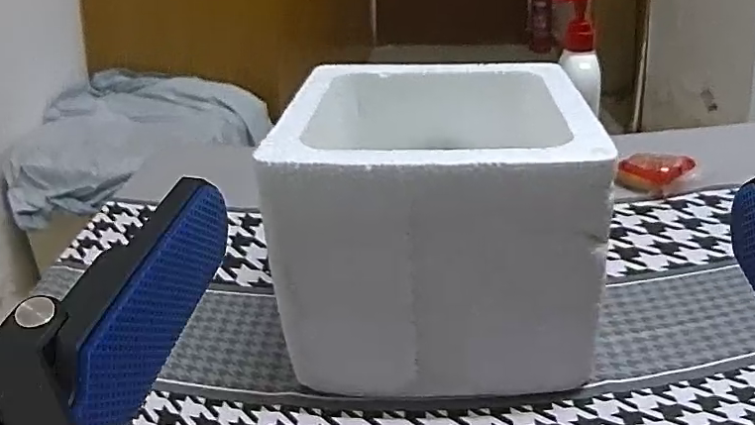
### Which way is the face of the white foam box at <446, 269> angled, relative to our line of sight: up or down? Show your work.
Normal (right, down, forward): [-0.09, 0.49, -0.87]
Result: down

